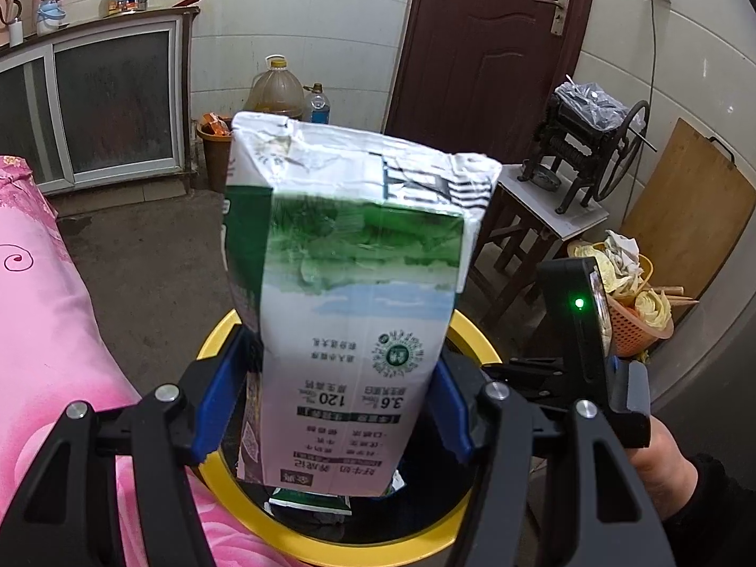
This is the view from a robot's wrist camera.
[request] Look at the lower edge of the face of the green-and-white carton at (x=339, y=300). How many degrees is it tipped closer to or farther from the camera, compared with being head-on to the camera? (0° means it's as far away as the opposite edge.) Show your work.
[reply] Normal (right, down, forward): x=0.09, y=0.26, z=-0.96
Result: 18 degrees farther from the camera
